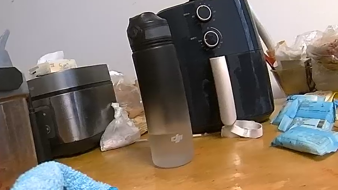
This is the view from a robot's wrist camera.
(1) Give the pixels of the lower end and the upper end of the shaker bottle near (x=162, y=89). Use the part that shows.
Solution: (x=173, y=167) and (x=144, y=12)
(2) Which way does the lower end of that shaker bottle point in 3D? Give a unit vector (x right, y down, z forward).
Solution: [0.18, 0.98, 0.10]
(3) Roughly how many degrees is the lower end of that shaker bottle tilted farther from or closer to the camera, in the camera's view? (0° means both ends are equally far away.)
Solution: farther from the camera by 4°
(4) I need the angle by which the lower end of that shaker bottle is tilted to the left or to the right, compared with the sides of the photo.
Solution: to the right by 11°
